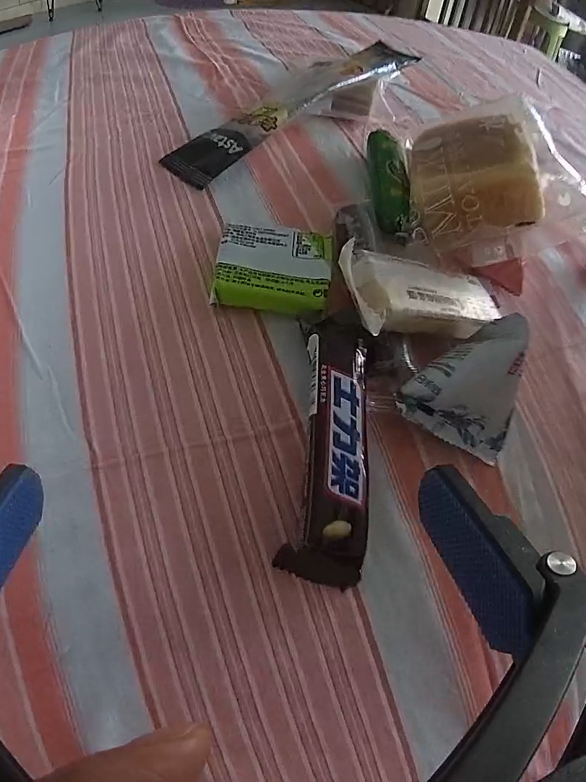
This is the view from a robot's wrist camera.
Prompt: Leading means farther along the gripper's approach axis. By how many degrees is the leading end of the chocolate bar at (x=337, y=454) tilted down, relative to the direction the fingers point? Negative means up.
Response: -46

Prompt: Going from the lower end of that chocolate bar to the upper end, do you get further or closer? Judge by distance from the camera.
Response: Further

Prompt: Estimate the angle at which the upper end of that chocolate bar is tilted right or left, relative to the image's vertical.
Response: Right by 2 deg

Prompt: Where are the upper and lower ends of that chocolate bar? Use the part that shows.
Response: (x=338, y=319) and (x=328, y=588)

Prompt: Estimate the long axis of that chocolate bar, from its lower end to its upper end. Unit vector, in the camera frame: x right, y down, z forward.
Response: x=0.05, y=-0.92, z=0.39

